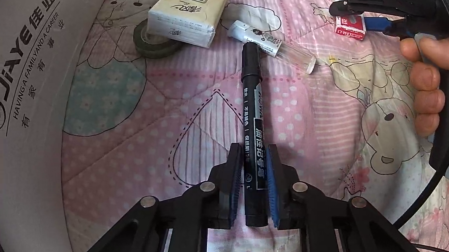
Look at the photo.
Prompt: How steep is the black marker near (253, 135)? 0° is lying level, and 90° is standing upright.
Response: 1°

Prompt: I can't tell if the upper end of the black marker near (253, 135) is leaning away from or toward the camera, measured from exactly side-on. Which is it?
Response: away

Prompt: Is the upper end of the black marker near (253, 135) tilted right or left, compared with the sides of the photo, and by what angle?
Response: 3° left

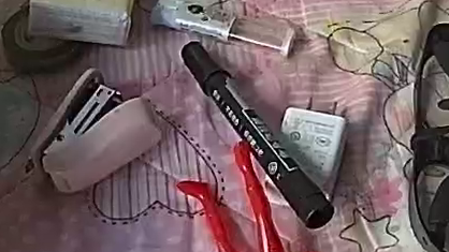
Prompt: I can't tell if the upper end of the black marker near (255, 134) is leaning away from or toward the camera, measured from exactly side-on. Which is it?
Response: away

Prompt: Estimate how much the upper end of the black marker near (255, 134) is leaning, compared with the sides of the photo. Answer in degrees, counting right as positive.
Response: -38

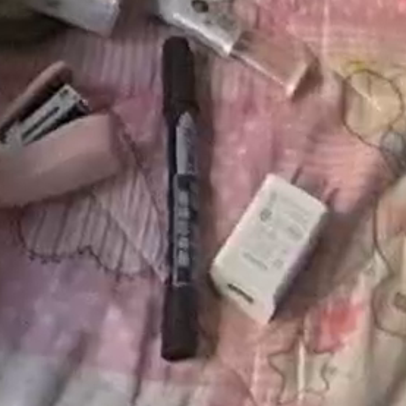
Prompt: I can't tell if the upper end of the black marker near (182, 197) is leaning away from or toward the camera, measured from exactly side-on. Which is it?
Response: away

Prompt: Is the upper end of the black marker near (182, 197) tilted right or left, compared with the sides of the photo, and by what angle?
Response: 0°

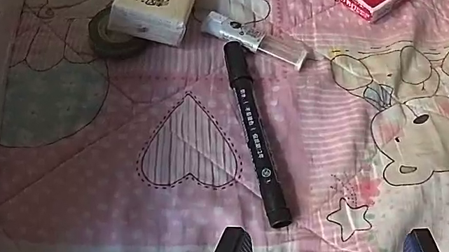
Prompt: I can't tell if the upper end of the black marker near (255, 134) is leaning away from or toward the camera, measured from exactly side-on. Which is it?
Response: away

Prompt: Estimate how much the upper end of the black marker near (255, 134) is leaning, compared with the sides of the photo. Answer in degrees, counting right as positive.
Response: -16

